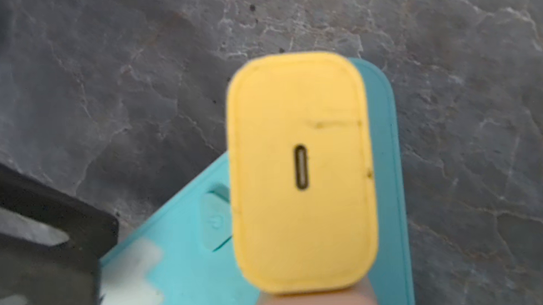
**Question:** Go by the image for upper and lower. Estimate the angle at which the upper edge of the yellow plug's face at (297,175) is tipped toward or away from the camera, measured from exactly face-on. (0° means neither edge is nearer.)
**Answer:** away by 3 deg

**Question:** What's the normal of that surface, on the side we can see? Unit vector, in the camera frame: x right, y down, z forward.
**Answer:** [-0.09, -0.11, -0.99]

